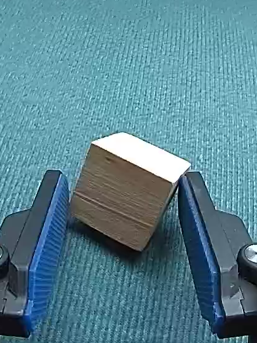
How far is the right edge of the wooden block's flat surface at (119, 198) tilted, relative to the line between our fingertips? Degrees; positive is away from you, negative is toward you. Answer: -24
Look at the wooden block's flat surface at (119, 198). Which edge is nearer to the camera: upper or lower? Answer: the upper edge
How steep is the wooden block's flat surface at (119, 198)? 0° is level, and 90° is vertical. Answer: 53 deg
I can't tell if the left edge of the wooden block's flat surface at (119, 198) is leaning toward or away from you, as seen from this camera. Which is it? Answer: away from me
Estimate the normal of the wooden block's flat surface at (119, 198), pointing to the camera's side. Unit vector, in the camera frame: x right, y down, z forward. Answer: (-0.37, 0.30, -0.88)
